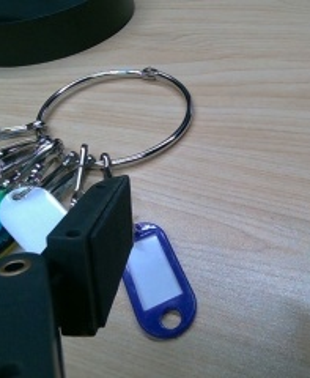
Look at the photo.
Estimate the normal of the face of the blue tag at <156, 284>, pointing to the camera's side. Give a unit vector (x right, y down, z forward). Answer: [-0.17, -0.63, -0.76]
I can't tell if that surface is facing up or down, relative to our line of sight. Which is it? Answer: up
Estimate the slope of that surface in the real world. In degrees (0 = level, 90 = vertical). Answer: 1 deg
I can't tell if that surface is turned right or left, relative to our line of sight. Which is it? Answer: left
